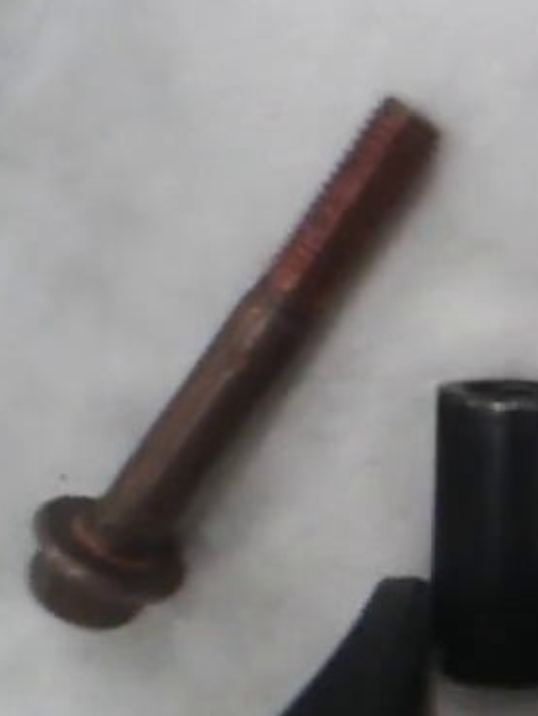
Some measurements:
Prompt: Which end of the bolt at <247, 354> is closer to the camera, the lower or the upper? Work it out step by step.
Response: Ends: lower <63, 619>; upper <415, 111>
Axis, upper to lower (right, down, forward): [-0.54, 0.80, 0.25]
Result: upper

